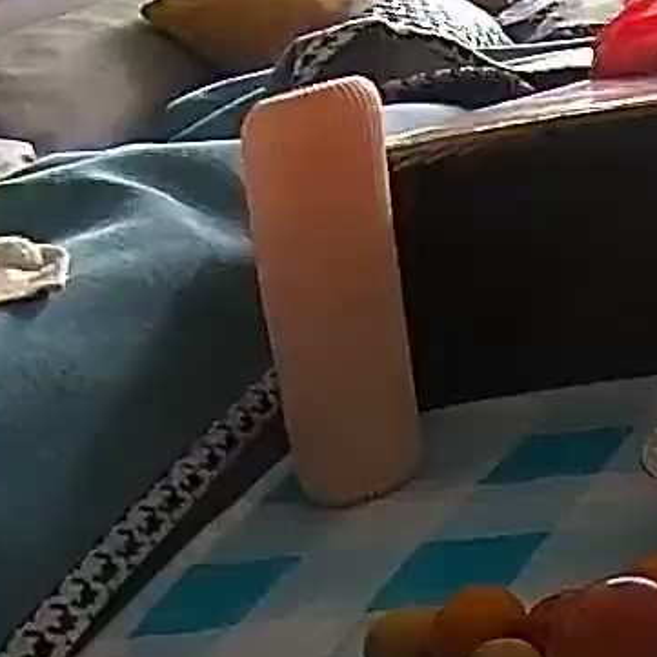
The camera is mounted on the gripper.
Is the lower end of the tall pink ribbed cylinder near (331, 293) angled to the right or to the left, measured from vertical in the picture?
right

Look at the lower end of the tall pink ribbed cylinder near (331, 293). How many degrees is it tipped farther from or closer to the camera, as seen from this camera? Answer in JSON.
{"direction": "farther", "degrees": 12}

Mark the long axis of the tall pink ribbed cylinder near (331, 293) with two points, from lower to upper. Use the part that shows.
(368, 499) and (307, 88)

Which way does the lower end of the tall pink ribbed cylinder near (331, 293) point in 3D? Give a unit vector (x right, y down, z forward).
x=0.22, y=0.95, z=0.22

